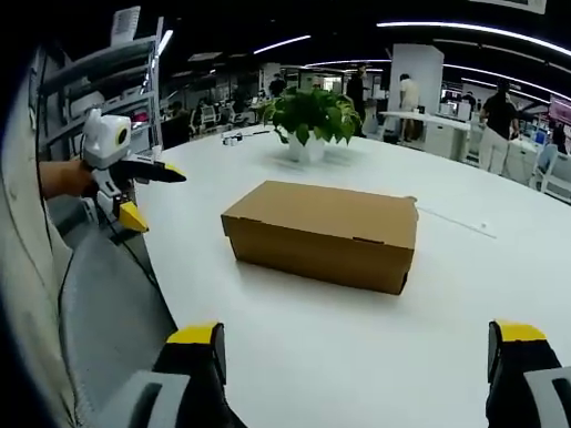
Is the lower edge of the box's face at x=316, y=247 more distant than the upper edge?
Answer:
Yep.
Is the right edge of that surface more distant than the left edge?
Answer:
Nope.
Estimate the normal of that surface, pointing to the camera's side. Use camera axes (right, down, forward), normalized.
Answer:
(-0.44, 0.50, -0.74)
